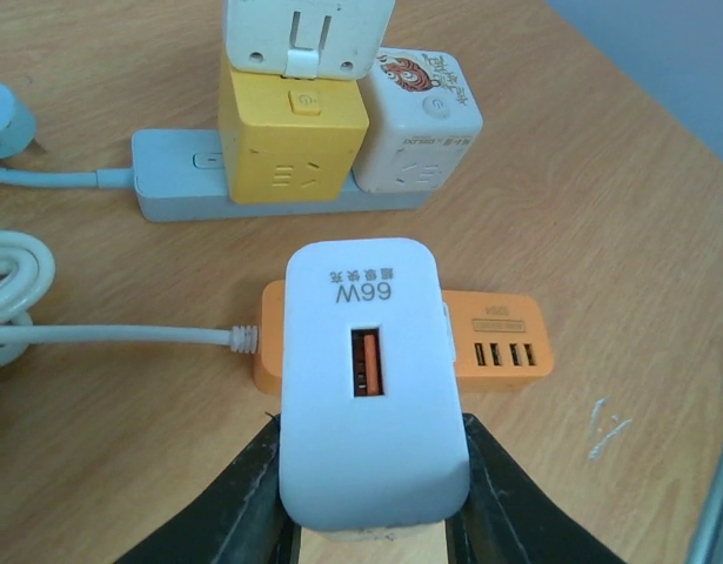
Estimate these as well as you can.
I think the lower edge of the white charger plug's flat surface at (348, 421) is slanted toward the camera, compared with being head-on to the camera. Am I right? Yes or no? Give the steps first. Normal (right, down, forward): (0.00, -0.51, -0.86)
Result: Yes.
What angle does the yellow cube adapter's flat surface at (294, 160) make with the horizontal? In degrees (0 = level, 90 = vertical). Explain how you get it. Normal (right, down, forward): (0.26, 0.90, -0.36)
Up: (0.30, -0.43, -0.85)
Result: 90 degrees.
